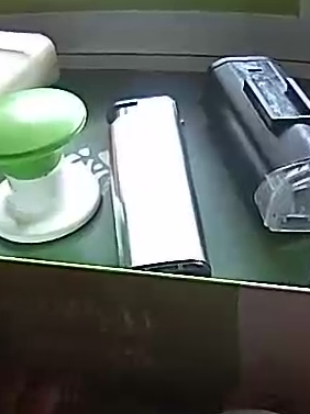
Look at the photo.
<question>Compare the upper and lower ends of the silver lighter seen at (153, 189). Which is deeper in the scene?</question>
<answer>The upper end</answer>
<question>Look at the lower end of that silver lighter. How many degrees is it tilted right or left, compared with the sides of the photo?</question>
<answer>Right by 7 deg</answer>
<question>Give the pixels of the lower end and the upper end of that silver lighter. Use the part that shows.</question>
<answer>(165, 281) and (142, 97)</answer>
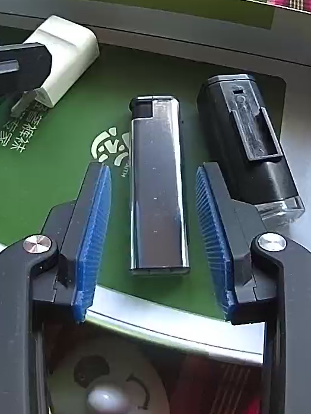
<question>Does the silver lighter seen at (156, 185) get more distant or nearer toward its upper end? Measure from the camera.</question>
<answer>More distant</answer>
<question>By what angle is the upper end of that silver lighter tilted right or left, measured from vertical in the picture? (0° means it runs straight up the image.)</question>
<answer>Left by 3 deg</answer>
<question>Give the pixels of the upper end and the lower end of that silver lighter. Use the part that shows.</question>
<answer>(152, 95) and (160, 274)</answer>
